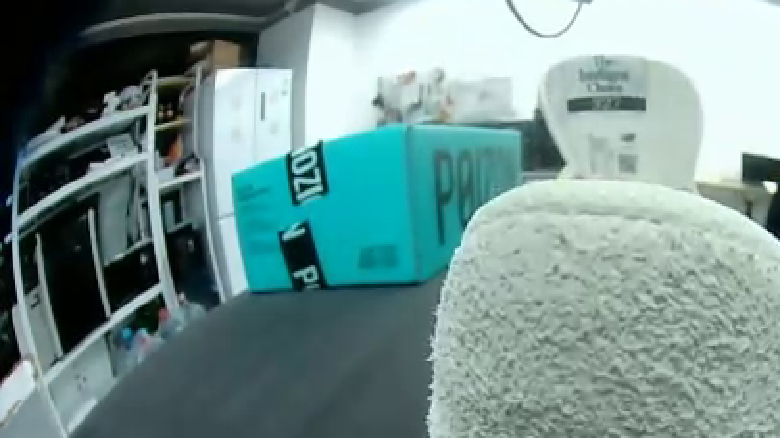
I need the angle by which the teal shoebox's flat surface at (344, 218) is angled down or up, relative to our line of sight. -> 14° down
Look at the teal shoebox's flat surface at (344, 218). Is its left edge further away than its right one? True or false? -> True
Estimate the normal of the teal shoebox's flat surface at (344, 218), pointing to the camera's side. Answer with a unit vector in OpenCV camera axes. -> x=-0.50, y=0.20, z=-0.84
